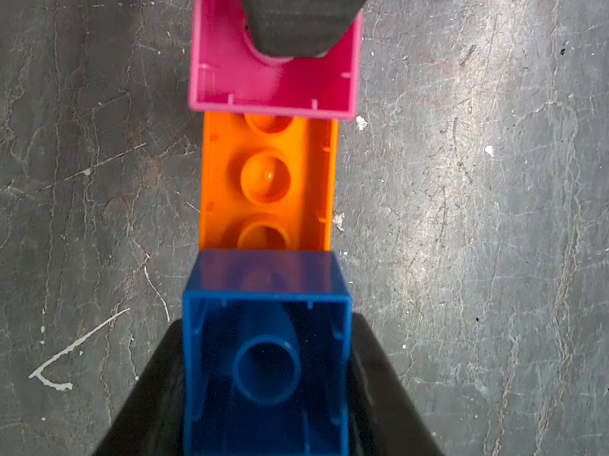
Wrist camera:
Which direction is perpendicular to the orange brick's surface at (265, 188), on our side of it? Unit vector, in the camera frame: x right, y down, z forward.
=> x=0.04, y=0.36, z=-0.93
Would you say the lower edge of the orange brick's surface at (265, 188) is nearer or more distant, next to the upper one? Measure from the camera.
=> more distant
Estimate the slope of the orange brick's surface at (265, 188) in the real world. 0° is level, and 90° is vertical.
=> 3°
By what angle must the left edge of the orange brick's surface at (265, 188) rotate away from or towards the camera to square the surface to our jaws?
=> turn it towards the camera by 3°
